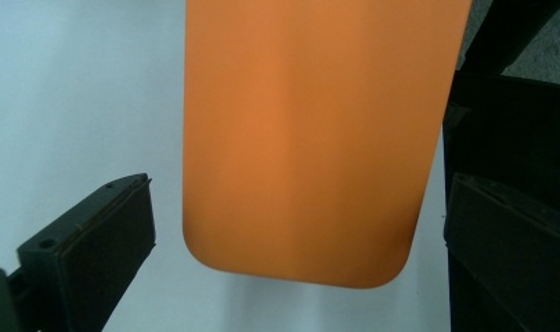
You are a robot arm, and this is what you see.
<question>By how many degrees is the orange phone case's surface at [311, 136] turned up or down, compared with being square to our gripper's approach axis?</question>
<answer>up by 4 degrees</answer>
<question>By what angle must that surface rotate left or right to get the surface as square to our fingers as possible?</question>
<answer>turn it right by 6 degrees</answer>
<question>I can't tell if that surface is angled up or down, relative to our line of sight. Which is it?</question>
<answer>down</answer>
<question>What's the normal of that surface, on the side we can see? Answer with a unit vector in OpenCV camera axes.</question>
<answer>[-0.07, 0.24, -0.97]</answer>
